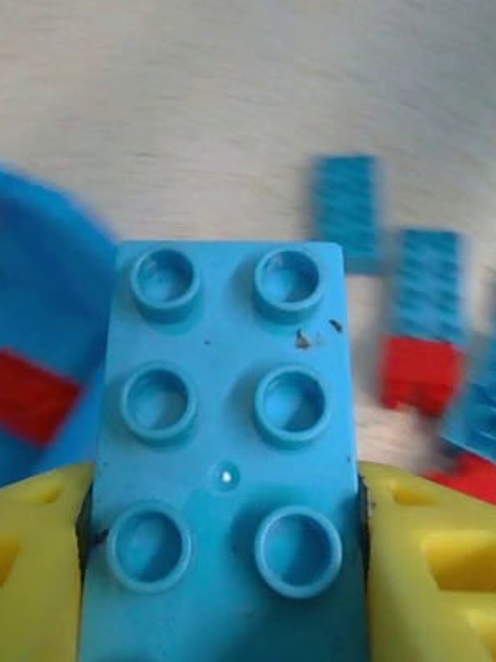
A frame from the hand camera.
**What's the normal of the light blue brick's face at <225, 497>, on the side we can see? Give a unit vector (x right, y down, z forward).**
(-0.04, -0.27, -0.96)

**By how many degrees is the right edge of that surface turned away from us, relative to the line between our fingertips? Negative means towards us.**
-4

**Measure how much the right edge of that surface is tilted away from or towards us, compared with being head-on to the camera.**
towards us by 4°

